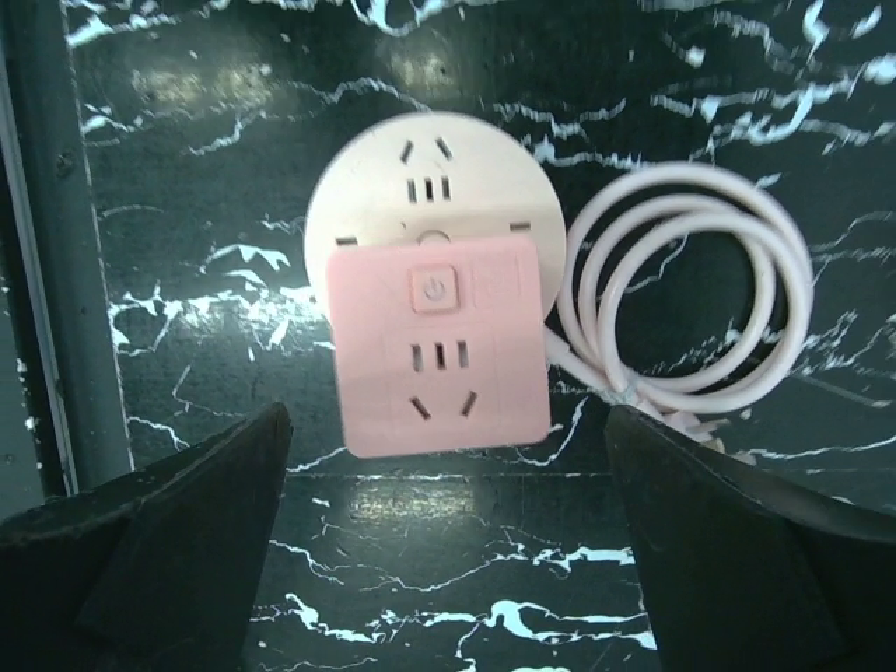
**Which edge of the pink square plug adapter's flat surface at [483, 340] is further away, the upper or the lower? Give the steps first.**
Normal (right, down, forward): x=-0.02, y=0.13, z=-0.99
Result: Lower

